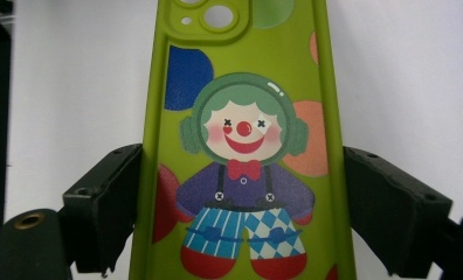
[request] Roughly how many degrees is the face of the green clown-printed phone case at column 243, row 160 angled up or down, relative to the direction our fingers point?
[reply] up by 32°
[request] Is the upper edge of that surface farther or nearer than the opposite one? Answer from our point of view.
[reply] farther
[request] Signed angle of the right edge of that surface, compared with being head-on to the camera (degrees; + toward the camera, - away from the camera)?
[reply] -6
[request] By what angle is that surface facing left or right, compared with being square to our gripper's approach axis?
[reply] left by 1°
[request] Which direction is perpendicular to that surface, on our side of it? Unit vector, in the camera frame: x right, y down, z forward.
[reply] [0.05, -0.24, -0.97]
